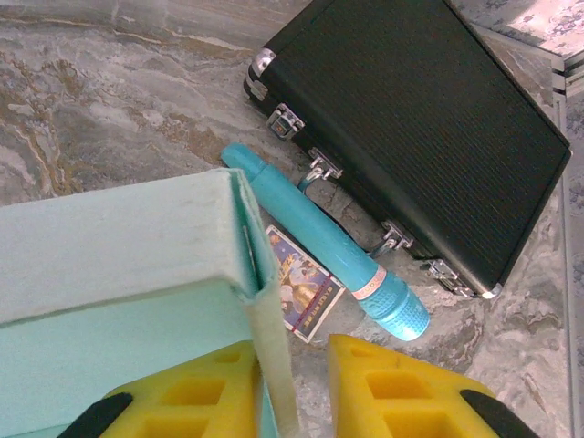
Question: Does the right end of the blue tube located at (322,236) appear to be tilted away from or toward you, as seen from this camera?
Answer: Away from me.

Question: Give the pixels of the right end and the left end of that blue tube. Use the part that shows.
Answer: (421,334) and (228,145)

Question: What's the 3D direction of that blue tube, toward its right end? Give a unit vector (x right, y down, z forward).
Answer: [0.71, 0.70, 0.08]

